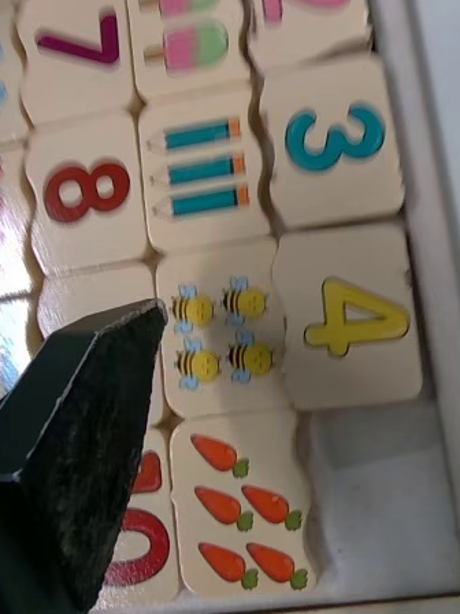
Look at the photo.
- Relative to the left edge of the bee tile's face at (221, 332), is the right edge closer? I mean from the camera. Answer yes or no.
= Yes
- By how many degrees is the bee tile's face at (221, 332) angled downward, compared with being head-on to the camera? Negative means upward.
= -2
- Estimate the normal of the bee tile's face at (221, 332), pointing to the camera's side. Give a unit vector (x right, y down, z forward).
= (-0.27, -0.08, -0.96)
